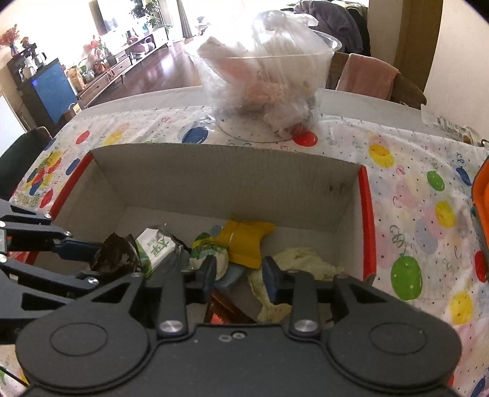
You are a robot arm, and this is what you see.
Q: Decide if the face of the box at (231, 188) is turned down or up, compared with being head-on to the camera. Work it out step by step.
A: Normal (right, down, forward): [-0.21, 0.74, -0.63]
Result: Down
